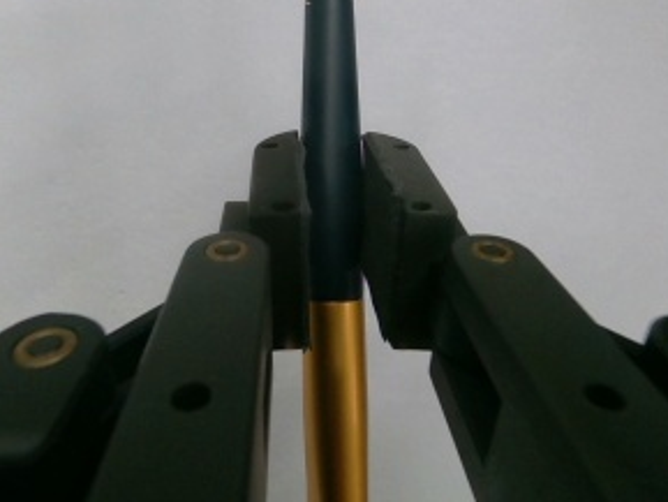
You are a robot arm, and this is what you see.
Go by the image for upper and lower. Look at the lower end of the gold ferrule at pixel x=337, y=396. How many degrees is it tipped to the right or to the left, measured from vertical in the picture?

1 deg right

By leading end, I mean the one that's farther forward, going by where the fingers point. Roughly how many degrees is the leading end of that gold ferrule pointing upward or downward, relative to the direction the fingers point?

72 deg up

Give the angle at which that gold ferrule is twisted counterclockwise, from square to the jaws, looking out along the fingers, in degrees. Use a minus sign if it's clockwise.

1

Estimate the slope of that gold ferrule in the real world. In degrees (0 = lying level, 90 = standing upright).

12 deg

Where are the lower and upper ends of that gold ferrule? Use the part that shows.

x=338, y=501 and x=335, y=301

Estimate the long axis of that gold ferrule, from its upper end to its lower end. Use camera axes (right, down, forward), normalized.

(0.02, 1.00, 0.05)

